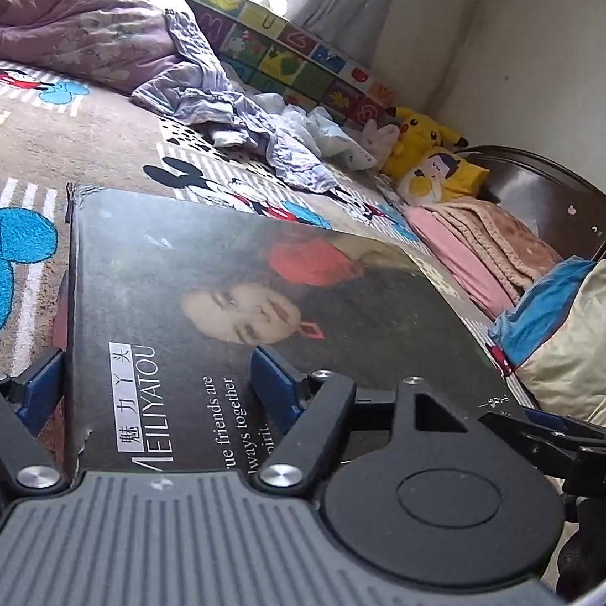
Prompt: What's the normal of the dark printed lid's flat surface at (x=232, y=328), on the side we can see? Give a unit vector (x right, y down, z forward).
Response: (0.46, -0.72, -0.52)

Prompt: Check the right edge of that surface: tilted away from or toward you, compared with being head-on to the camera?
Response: Away

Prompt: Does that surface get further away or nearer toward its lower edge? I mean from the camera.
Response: Nearer

